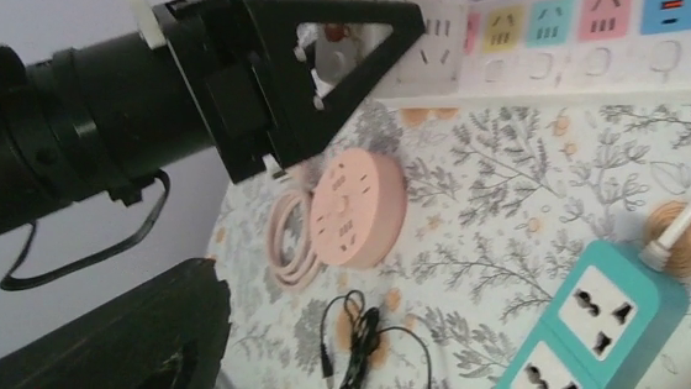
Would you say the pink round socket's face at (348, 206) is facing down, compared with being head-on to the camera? no
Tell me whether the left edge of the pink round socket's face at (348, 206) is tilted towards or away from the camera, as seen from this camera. away
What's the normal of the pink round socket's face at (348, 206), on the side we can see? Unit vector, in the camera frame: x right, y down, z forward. [-0.82, -0.20, -0.54]
